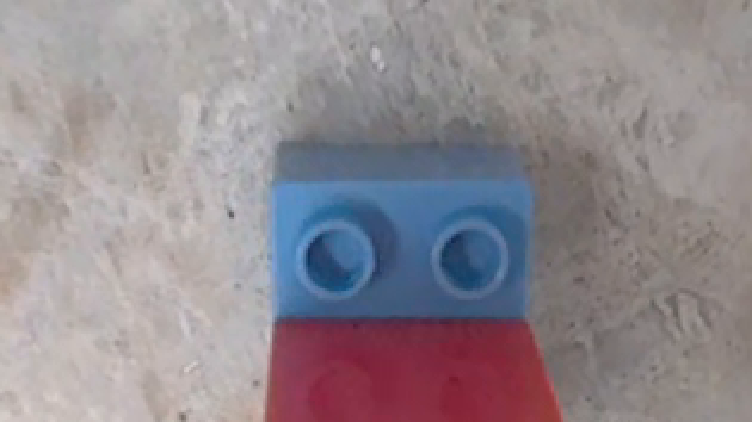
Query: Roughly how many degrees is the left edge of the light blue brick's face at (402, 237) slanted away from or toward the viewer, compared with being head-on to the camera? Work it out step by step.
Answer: Normal (right, down, forward): [-0.01, 0.24, -0.97]
Result: 0 degrees.
